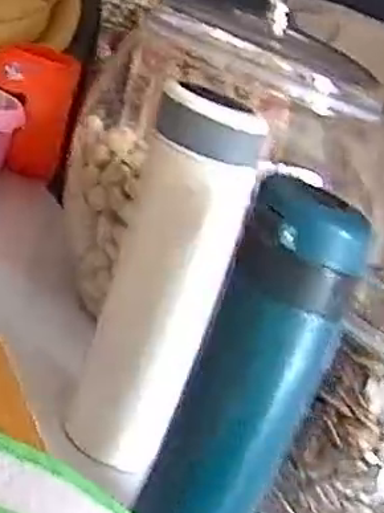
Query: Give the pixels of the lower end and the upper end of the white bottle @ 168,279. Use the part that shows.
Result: 98,461 and 223,92
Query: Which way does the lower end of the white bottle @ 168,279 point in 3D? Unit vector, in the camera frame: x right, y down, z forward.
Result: x=-0.35, y=0.89, z=0.29
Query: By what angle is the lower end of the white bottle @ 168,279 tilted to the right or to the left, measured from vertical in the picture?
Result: 19° left
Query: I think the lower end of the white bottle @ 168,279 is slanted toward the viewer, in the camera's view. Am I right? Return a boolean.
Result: False
